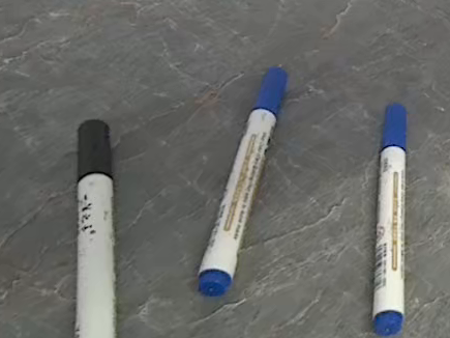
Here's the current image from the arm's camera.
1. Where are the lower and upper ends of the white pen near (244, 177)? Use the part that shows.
(208, 296) and (278, 67)
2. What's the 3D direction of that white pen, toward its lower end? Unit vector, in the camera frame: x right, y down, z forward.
x=-0.22, y=0.74, z=-0.63
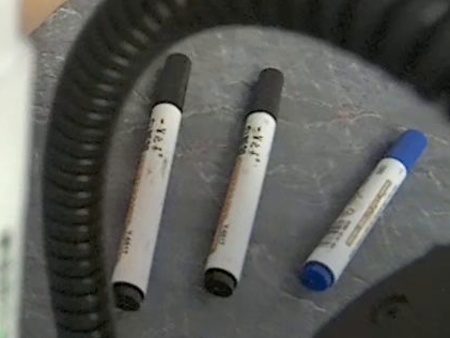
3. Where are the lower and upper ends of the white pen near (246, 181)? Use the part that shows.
(218, 295) and (274, 68)
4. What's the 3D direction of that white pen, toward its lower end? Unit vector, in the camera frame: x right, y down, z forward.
x=-0.21, y=0.71, z=-0.67
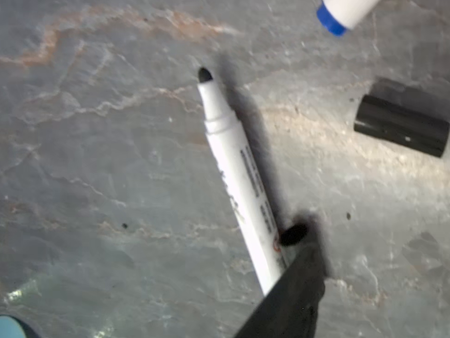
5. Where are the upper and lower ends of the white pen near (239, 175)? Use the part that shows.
(204, 67) and (276, 288)
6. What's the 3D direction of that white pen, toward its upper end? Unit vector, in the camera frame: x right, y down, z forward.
x=-0.33, y=-0.89, z=-0.30
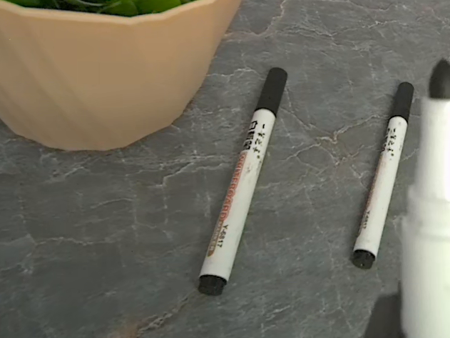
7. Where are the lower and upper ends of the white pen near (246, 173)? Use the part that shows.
(209, 294) and (279, 67)
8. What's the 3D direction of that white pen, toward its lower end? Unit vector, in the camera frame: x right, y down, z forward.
x=-0.26, y=0.83, z=-0.48
